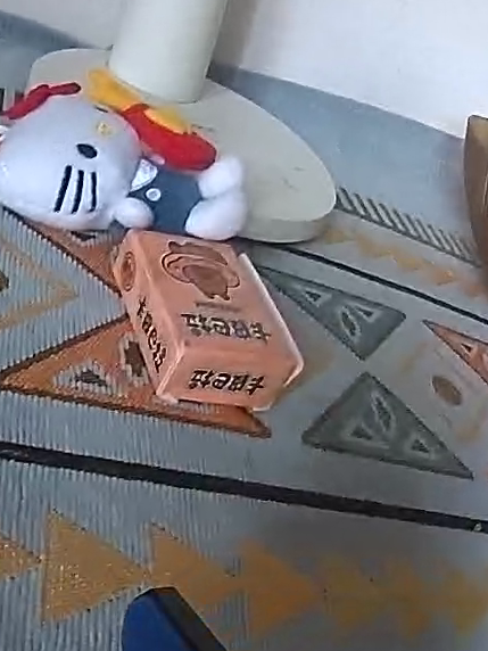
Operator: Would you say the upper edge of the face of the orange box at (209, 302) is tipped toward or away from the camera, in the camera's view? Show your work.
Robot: Normal (right, down, forward): x=0.45, y=-0.72, z=-0.53
Result: Away
